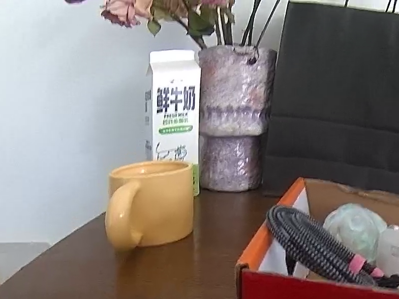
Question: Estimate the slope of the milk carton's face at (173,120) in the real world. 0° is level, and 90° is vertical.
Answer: 88 degrees

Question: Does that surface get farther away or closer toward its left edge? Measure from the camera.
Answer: closer

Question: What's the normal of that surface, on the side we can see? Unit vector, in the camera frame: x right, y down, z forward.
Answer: x=0.29, y=0.09, z=-0.95

